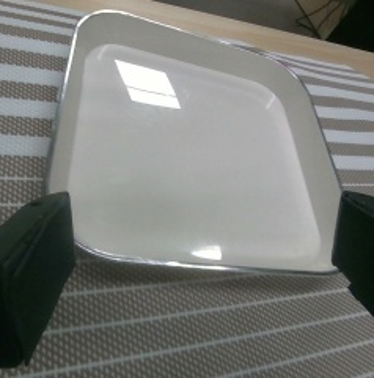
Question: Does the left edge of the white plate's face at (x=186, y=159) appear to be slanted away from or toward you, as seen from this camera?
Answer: toward

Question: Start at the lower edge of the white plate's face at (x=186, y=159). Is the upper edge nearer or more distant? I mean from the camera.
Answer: more distant

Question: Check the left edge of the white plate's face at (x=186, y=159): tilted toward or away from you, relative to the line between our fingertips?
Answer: toward

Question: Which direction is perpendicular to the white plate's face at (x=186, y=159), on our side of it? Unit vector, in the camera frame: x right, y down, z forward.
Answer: [0.38, -0.50, -0.78]

